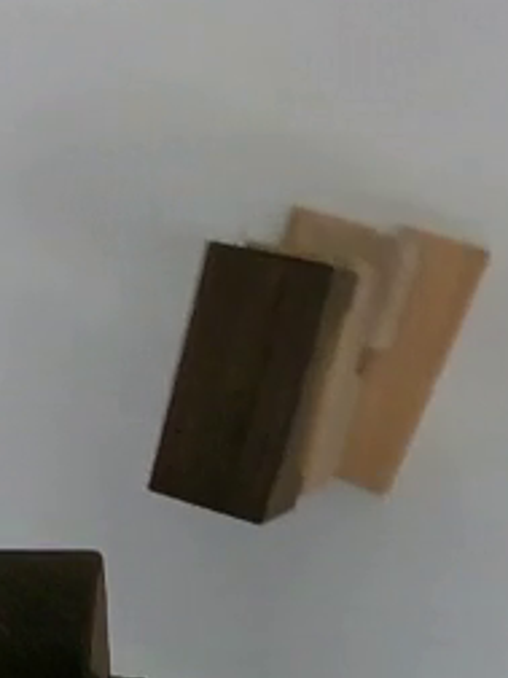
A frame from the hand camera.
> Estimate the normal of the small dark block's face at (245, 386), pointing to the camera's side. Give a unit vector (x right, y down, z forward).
x=-0.32, y=-0.03, z=-0.95
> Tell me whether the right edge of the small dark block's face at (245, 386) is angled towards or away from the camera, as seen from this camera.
towards the camera
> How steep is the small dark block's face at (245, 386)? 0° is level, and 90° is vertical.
3°
